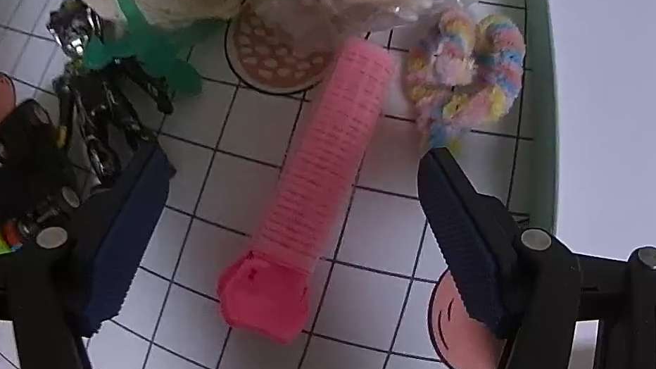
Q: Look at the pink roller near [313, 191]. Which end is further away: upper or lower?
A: upper
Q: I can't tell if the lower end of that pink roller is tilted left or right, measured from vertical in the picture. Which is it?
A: left
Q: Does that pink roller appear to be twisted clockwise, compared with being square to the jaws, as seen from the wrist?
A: yes
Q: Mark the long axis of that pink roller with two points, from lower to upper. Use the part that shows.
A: [248, 334] and [372, 43]
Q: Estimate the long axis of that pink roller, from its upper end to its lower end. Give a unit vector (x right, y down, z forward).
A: (-0.37, 0.92, -0.15)
